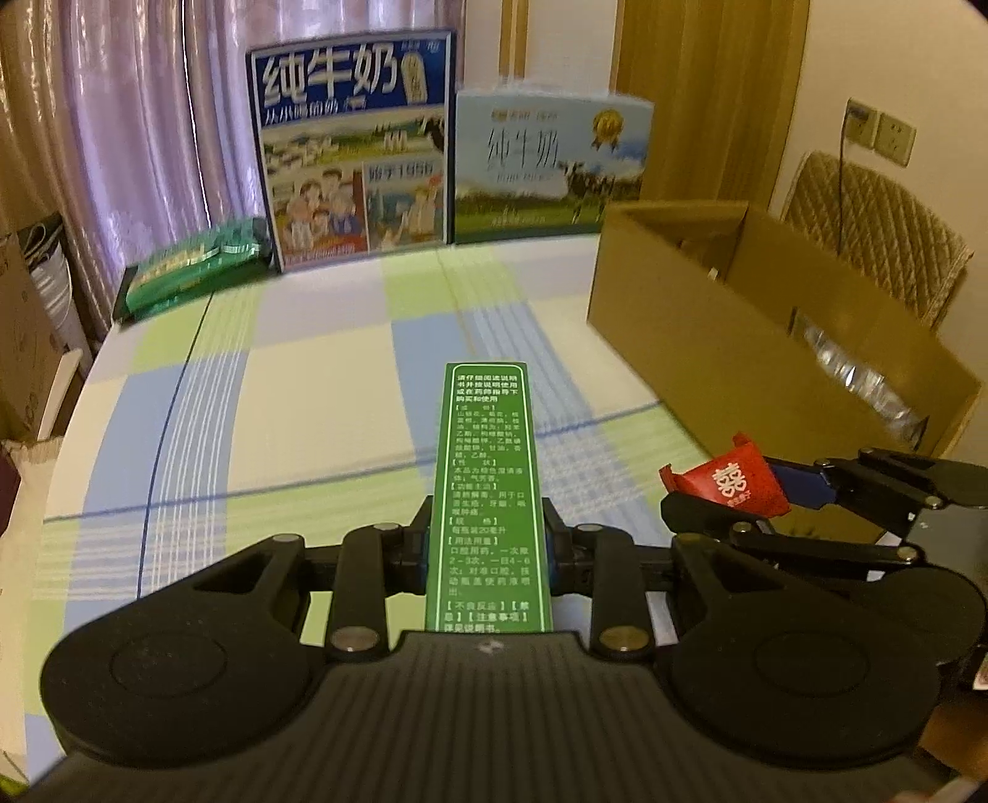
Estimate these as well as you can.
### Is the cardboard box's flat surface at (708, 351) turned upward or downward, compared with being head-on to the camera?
Downward

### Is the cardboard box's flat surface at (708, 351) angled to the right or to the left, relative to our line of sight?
To the left

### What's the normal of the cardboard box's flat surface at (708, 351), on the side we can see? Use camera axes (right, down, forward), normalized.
[-0.92, 0.27, -0.28]

